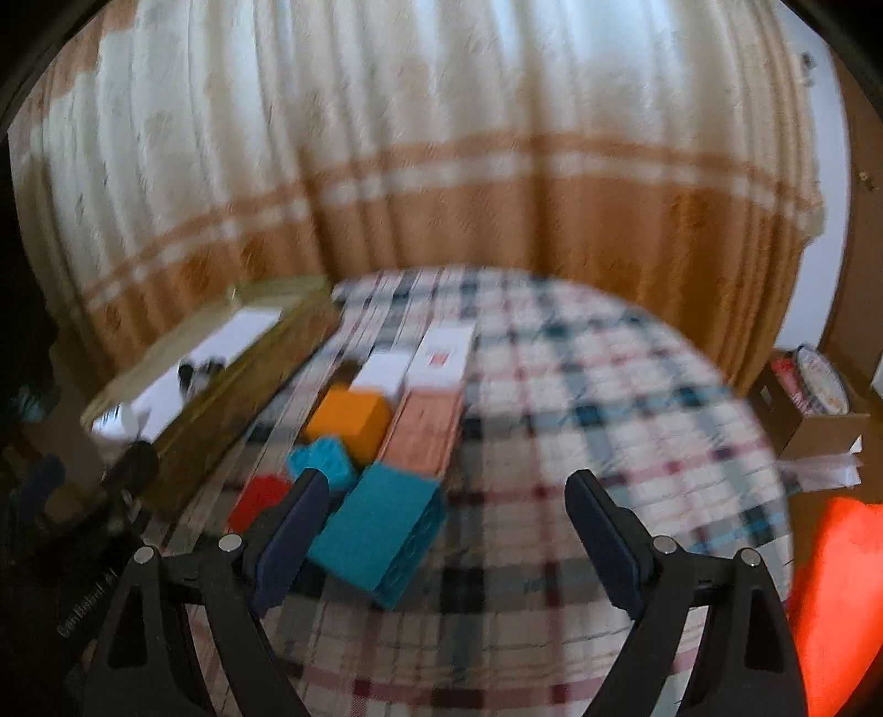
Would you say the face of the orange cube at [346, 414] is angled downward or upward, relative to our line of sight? upward
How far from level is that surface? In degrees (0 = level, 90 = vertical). 4°
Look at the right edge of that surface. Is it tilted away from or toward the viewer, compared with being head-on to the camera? toward the viewer
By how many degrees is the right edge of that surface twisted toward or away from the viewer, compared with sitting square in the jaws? 7° toward the viewer
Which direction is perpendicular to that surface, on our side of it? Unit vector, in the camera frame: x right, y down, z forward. x=-0.12, y=-0.81, z=-0.58
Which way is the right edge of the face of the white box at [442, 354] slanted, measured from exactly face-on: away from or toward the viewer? toward the viewer
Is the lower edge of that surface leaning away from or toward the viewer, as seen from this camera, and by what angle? 56° toward the viewer
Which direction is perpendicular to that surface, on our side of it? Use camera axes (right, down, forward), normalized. x=-0.12, y=-0.82, z=-0.56
